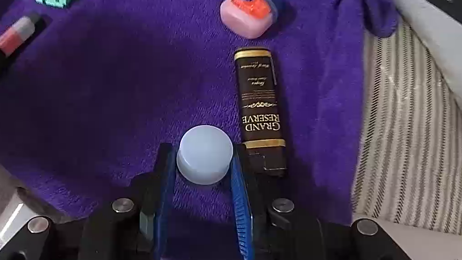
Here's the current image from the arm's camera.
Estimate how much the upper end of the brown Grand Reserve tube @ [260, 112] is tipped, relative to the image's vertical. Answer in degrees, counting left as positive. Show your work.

Ends: upper [251, 46]; lower [268, 178]
Result: 7

